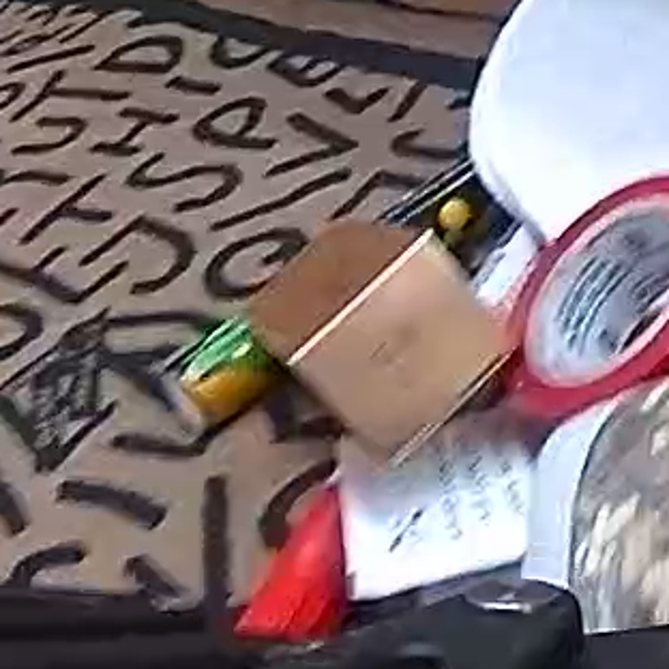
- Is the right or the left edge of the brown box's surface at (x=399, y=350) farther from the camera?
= the right edge
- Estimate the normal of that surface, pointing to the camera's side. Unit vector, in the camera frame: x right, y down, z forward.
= [0.18, 0.12, -0.98]
